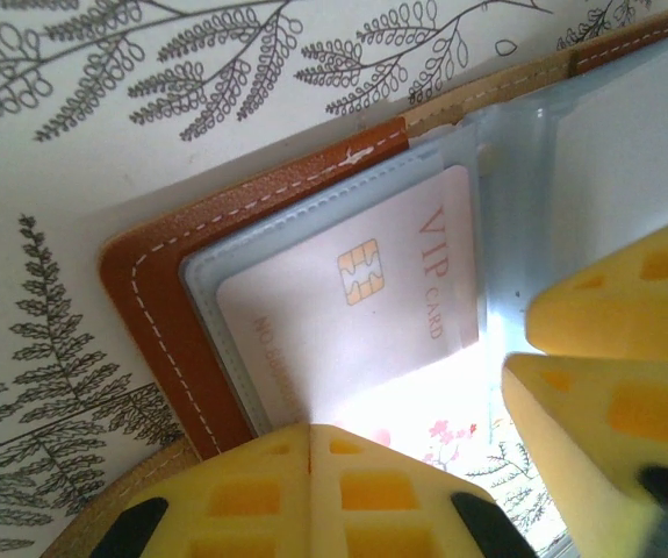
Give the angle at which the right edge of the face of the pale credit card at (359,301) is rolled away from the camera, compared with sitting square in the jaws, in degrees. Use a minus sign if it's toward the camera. 29
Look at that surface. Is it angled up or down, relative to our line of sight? down
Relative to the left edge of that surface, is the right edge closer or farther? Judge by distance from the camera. farther
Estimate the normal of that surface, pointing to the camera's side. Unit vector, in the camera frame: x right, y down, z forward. [0.54, 0.33, -0.77]
